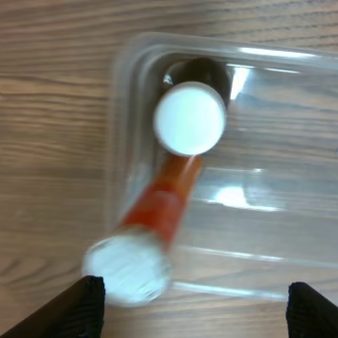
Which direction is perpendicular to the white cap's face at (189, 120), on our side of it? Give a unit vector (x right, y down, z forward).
(-0.18, 0.35, -0.92)

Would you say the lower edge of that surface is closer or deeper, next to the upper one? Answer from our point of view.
Deeper.

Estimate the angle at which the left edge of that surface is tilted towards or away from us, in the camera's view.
Away from us by 7°.

